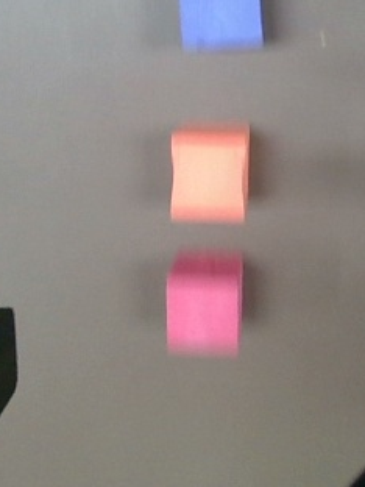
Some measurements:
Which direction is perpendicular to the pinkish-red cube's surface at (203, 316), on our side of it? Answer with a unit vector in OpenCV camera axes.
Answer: (-0.17, 0.38, -0.91)
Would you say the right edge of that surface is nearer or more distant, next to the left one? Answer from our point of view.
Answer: nearer
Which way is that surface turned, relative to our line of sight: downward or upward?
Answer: downward
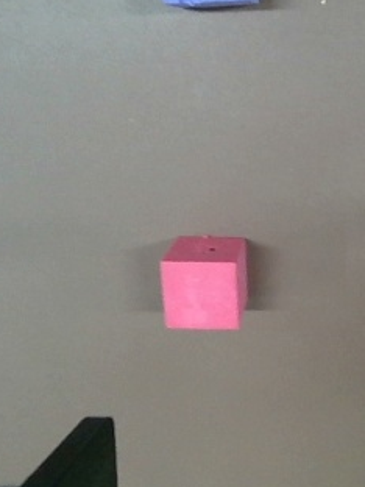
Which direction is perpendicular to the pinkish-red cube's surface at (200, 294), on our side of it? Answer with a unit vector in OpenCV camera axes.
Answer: (-0.23, 0.33, -0.91)
